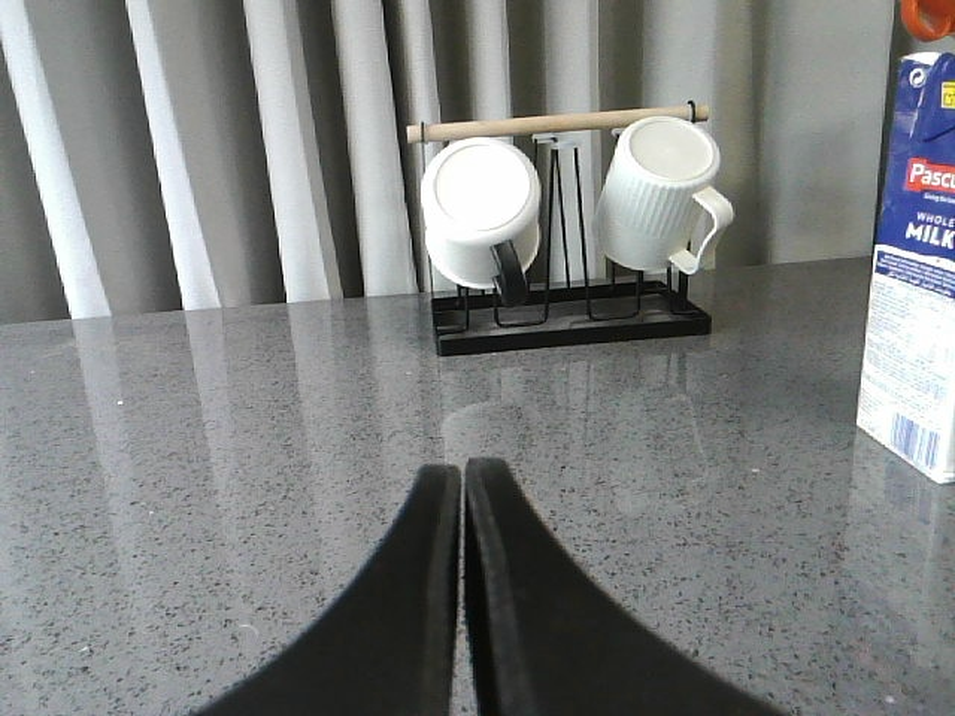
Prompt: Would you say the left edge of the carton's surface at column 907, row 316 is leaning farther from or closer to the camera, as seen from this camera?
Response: farther

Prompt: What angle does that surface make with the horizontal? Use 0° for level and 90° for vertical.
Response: 88 deg

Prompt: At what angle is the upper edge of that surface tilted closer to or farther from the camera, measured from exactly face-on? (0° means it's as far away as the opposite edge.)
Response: 5 deg closer

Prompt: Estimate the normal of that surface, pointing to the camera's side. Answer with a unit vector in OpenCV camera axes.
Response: [-1.00, 0.05, -0.08]

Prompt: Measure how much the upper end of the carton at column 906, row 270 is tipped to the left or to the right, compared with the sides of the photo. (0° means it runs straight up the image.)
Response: 3 deg right

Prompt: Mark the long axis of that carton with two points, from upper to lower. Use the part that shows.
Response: column 917, row 54 and column 895, row 476

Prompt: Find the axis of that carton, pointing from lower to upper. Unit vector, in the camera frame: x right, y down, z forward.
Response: [-0.04, -0.98, -0.21]

